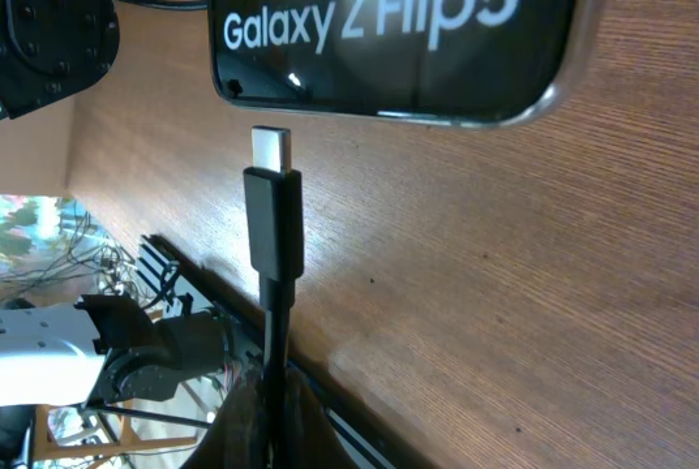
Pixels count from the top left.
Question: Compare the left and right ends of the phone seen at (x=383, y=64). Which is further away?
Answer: The left end

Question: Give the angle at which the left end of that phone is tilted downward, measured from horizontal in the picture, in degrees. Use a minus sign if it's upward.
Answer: -3

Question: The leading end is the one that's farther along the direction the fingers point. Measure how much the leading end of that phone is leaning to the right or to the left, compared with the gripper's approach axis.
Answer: To the left by 42°

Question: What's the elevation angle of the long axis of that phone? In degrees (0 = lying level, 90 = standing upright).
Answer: 2°

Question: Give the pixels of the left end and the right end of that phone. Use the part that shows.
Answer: (x=210, y=57) and (x=585, y=74)

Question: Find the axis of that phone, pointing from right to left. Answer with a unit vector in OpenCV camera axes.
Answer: [-0.77, -0.31, 0.56]

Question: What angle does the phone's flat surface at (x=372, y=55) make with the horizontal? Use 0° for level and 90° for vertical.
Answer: 13°

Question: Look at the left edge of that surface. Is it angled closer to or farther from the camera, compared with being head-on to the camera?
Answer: Farther from the camera

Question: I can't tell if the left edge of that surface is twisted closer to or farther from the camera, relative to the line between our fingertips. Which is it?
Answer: Farther from the camera

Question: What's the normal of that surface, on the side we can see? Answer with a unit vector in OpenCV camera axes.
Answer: [-0.63, 0.23, -0.74]

